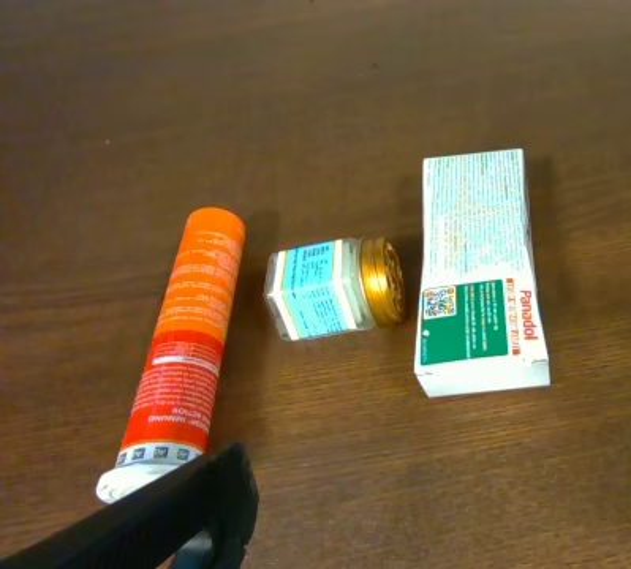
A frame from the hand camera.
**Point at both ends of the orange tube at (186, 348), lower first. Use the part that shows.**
(149, 502) and (220, 209)

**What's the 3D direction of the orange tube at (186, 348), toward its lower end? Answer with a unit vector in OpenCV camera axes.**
[-0.06, 0.80, -0.60]

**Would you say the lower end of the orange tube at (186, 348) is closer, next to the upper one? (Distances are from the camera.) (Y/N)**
Y

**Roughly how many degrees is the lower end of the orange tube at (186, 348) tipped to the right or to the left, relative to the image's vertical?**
14° left

